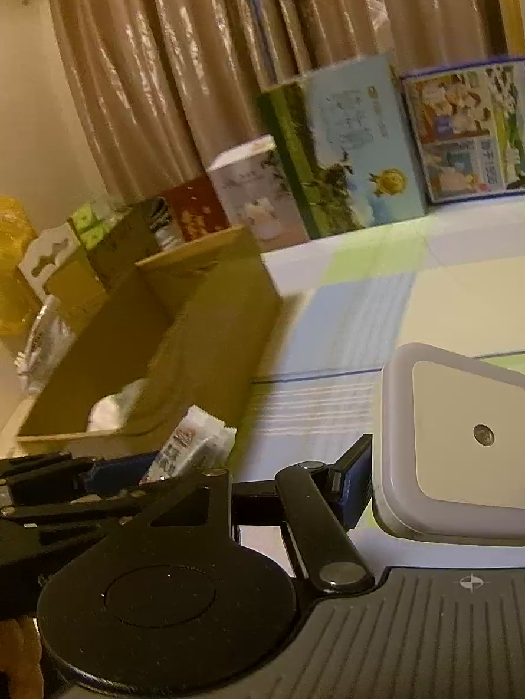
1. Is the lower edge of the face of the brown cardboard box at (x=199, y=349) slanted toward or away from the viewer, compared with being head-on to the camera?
Toward the viewer.
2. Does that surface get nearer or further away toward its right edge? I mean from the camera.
Further away.
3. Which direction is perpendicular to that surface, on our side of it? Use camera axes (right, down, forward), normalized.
(0.86, -0.15, -0.48)
